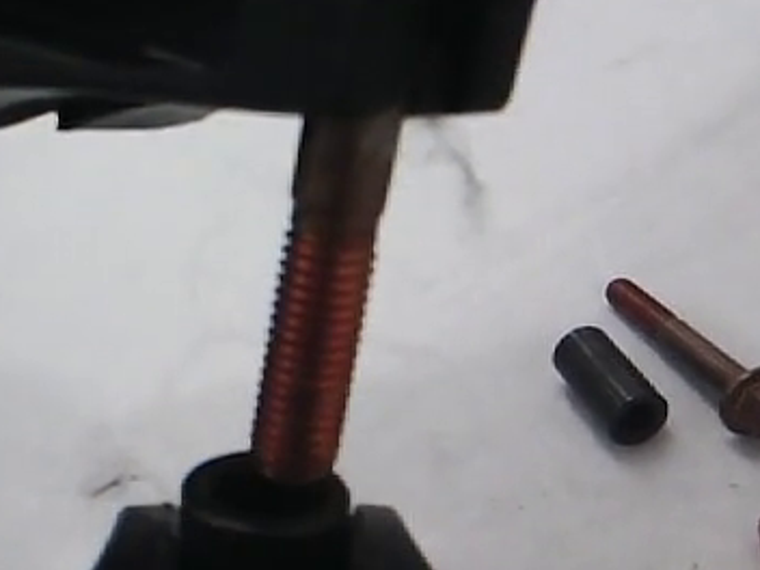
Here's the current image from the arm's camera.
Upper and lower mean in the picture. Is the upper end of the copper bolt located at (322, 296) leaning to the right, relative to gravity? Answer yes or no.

Yes

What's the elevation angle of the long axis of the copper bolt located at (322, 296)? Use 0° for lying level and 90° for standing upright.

62°

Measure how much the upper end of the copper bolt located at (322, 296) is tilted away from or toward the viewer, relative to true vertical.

13° away from the viewer

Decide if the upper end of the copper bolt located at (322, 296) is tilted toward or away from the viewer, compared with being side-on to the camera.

Toward the viewer

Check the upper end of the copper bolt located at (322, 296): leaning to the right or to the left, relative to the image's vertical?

To the right

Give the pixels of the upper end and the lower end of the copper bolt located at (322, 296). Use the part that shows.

(357, 106) and (288, 483)

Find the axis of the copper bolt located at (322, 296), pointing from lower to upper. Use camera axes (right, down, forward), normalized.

x=0.19, y=-0.91, z=-0.37

